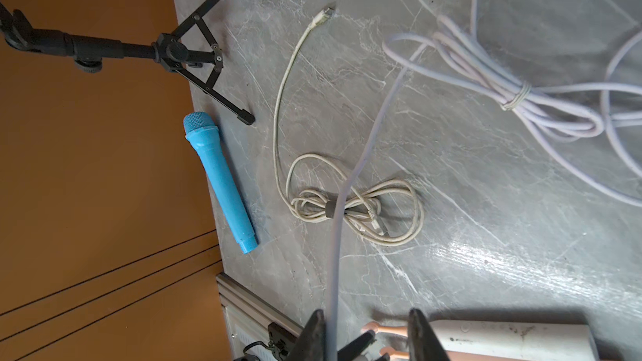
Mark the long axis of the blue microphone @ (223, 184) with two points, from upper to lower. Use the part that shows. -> (194, 112) and (250, 251)
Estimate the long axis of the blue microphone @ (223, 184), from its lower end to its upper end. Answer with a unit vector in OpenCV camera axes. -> (-0.38, -0.93, -0.01)
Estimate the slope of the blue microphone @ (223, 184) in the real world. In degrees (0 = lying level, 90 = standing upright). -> 3°
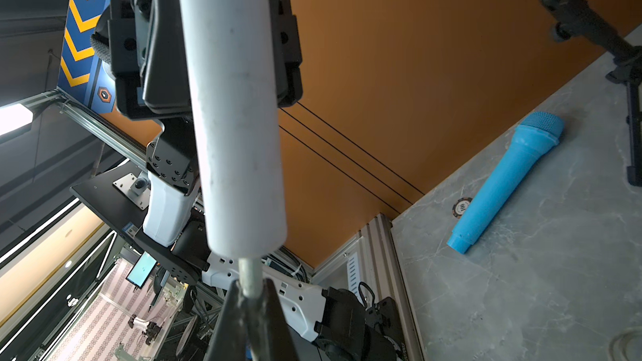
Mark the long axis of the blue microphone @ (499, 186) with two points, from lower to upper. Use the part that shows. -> (453, 248) and (552, 114)
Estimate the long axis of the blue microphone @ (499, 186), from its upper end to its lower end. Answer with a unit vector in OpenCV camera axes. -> (-0.55, 0.83, 0.14)
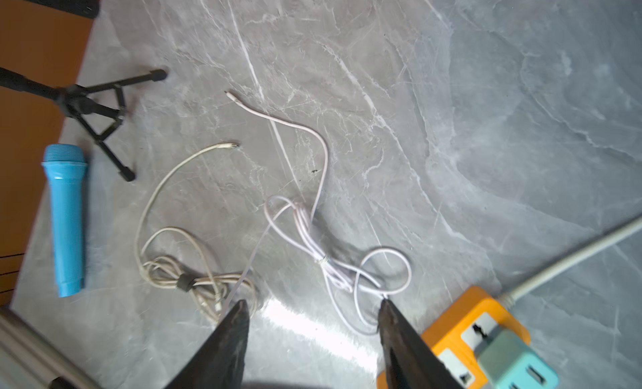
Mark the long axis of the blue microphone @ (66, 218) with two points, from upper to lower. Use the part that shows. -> (62, 144) and (70, 295)
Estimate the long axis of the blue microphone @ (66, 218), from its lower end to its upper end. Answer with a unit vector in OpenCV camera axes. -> (-0.07, -1.00, -0.04)
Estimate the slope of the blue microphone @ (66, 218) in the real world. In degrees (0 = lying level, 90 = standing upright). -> 5°
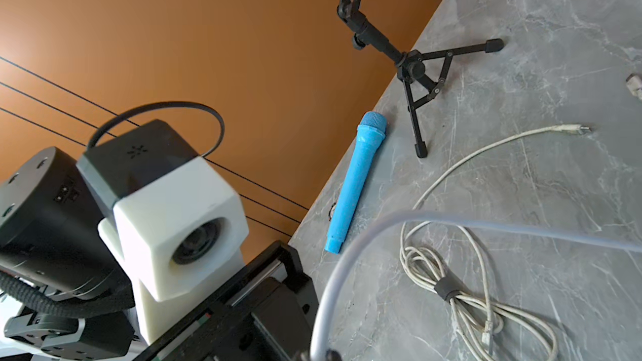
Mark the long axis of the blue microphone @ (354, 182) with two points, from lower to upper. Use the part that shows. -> (330, 252) and (377, 112)
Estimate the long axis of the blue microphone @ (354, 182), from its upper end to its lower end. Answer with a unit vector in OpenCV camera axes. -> (-0.34, 0.94, -0.07)
